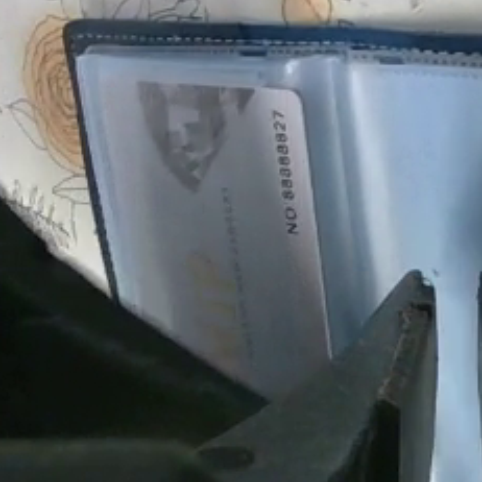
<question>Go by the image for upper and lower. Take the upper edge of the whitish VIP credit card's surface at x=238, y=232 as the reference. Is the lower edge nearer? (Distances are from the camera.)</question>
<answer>Nope</answer>
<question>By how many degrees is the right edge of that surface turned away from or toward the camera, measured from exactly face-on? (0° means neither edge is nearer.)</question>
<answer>46° toward the camera</answer>
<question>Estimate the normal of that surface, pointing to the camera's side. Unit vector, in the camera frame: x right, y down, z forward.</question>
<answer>(-0.68, 0.34, -0.65)</answer>
